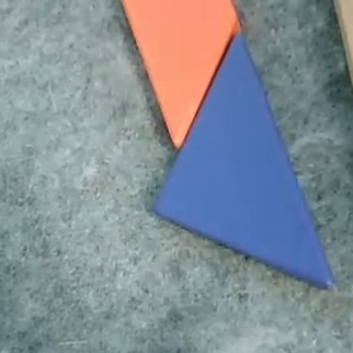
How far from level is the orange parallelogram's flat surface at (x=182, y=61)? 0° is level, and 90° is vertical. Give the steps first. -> Normal (right, down, forward): x=-0.34, y=-0.27, z=-0.90
Up: x=-0.31, y=-0.33, z=-0.89
Result: 4 deg.
